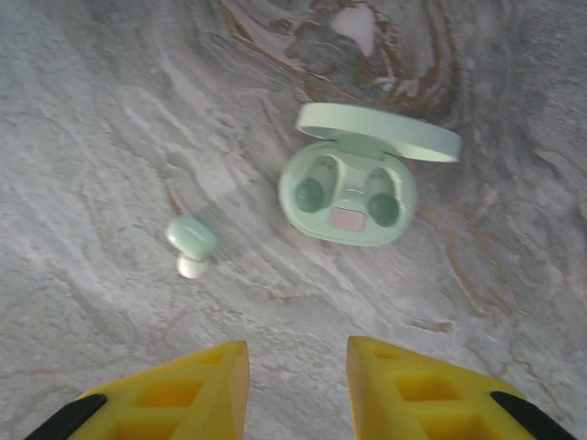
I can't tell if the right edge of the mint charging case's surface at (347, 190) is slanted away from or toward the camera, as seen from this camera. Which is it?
Away from the camera.
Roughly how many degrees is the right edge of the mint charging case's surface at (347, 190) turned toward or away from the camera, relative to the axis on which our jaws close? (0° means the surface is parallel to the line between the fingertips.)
9° away from the camera.
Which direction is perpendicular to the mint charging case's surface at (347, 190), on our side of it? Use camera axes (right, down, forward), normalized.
x=0.16, y=0.10, z=-0.98
